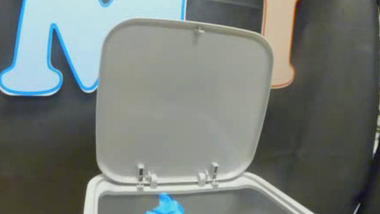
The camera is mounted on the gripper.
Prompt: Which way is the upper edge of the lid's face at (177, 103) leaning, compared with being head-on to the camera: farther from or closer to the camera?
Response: Closer

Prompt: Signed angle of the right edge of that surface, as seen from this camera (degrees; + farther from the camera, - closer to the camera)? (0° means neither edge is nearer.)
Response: 14

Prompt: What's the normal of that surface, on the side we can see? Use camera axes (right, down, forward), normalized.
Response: [0.28, 0.22, -0.93]

